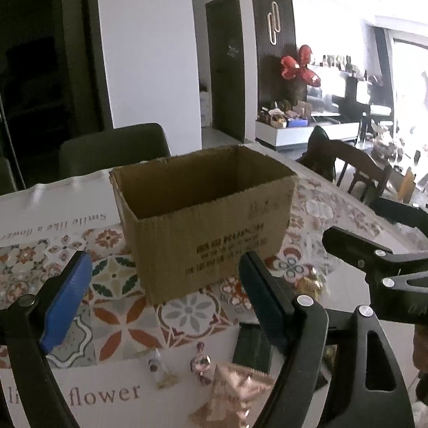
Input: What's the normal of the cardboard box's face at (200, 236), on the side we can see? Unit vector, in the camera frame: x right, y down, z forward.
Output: (0.50, 0.52, -0.69)
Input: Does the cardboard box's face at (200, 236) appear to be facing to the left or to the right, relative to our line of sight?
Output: to the right
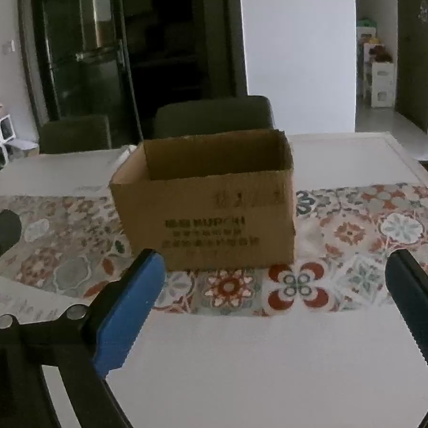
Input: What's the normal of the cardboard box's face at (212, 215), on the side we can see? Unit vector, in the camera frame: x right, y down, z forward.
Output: (-0.11, 0.59, -0.80)
